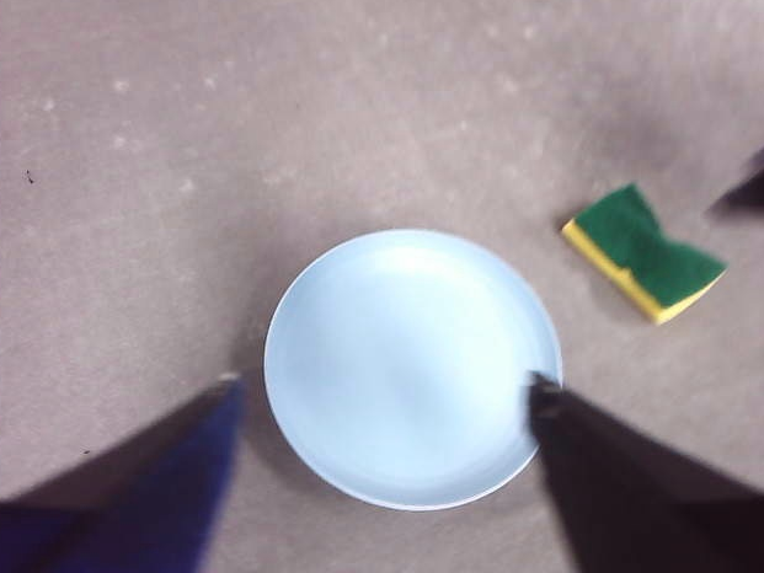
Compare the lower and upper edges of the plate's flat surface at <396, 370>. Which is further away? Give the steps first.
Normal (right, down, forward): [0.03, -0.49, -0.87]
Result: Upper

